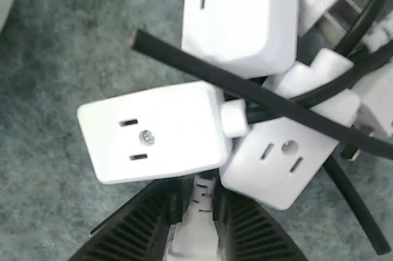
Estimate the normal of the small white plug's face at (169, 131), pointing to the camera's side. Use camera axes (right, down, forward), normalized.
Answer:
(-0.21, 0.17, -0.96)
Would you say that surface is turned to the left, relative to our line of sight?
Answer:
Yep.
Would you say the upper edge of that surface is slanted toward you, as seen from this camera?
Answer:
Yep.
